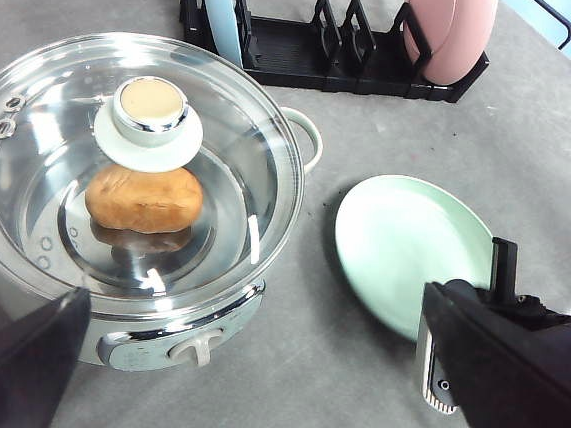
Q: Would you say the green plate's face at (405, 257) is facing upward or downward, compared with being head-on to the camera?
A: upward
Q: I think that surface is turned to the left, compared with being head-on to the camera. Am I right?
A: no
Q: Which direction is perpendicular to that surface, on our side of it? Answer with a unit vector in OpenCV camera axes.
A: [0.29, -0.50, -0.82]
